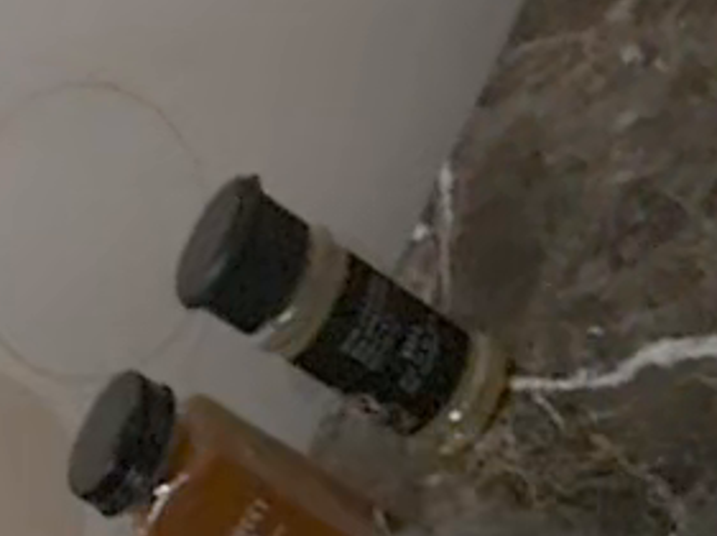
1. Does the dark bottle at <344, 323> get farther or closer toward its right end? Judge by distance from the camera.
Farther
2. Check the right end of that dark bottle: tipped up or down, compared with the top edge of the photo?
Down
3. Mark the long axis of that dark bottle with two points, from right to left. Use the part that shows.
<493, 420> and <195, 225>
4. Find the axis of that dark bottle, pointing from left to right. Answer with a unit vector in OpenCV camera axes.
x=0.79, y=0.49, z=0.36
